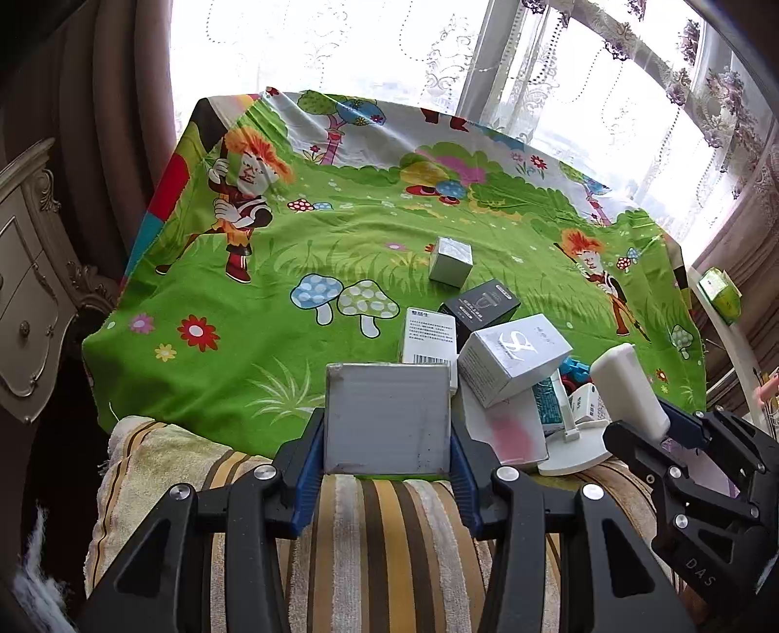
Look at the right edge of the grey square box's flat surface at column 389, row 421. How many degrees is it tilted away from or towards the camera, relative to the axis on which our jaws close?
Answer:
3° away
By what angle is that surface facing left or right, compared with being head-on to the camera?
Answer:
4° right
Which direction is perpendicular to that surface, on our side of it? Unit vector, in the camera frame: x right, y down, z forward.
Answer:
x=0.08, y=-0.38, z=-0.92
